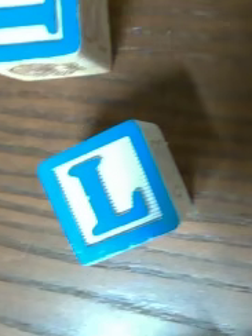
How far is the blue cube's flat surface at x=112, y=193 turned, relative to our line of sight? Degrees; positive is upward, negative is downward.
-6

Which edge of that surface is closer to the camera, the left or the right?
The right edge.

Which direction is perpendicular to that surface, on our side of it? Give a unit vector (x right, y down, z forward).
(-0.24, 0.04, -0.97)

